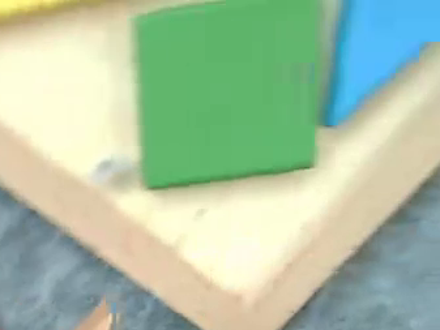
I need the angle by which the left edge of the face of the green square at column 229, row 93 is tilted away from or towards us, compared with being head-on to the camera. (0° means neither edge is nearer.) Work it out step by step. Normal (right, down, forward): [0.18, 0.10, -0.98]
Result: 11 deg towards
